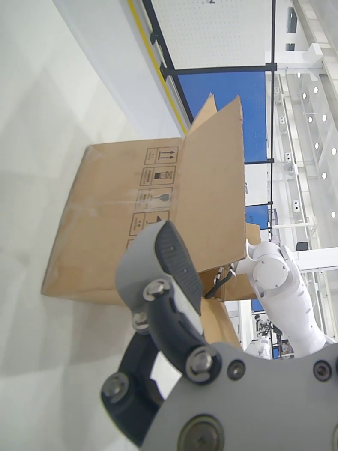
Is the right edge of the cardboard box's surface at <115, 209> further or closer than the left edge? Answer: Closer.
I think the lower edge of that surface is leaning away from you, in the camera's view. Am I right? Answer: No.
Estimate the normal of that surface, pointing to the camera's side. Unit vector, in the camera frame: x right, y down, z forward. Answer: x=-0.40, y=-0.42, z=-0.82
